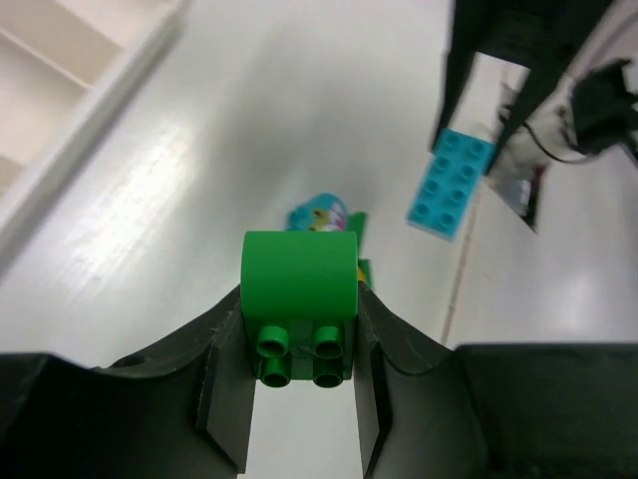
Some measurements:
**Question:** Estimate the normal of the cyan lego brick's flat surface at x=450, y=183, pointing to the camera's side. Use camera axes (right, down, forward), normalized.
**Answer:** (-0.17, -0.16, -0.97)

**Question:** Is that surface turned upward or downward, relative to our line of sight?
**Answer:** Upward

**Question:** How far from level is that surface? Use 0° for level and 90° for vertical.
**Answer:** 43°

